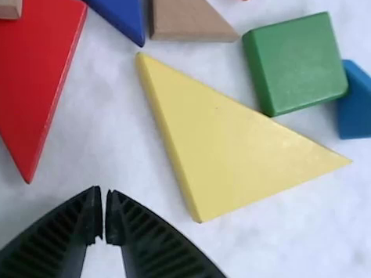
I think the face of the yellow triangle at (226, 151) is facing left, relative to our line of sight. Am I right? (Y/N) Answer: N
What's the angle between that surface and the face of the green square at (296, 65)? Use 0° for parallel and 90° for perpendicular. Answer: 2°
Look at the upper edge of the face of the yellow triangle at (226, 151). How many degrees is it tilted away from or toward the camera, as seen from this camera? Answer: Away by 2°
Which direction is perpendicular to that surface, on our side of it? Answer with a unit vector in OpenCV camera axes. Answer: [0.29, -0.06, -0.96]
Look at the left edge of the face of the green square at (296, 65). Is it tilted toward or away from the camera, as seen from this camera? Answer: Toward
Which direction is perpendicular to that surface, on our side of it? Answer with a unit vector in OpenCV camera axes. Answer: [0.25, -0.05, -0.97]
